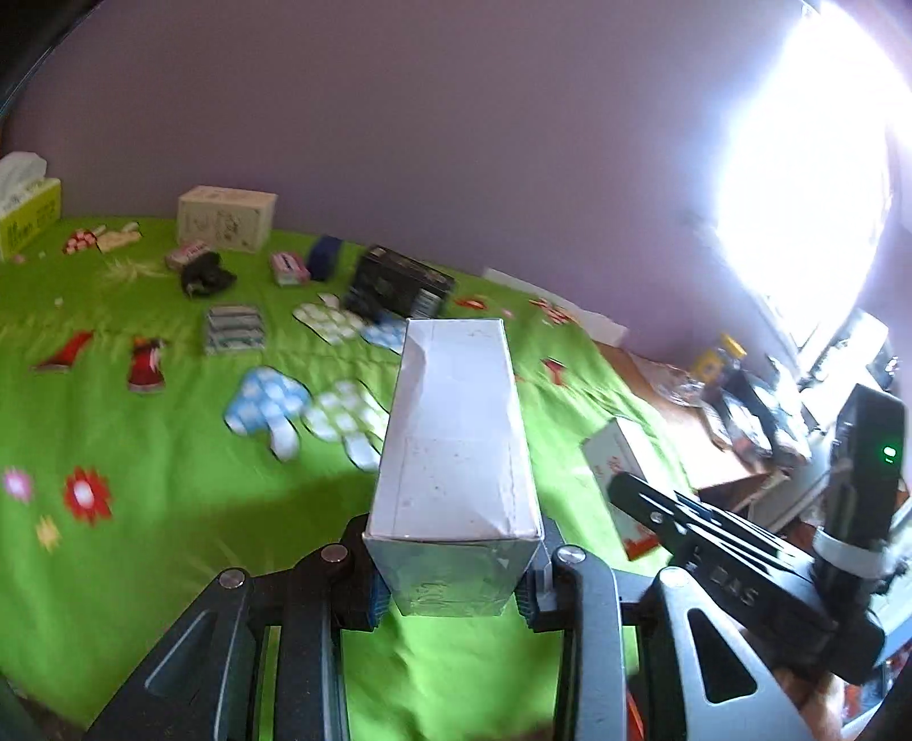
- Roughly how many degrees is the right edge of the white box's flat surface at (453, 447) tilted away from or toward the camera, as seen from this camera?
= toward the camera by 1 degree
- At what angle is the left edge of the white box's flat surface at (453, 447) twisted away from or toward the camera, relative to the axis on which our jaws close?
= away from the camera by 2 degrees
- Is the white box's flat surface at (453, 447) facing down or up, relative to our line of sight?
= up
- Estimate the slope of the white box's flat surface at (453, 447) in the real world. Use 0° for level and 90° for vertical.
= 23 degrees
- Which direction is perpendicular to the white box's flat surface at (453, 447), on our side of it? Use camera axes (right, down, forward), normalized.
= [-0.01, -0.79, -0.62]
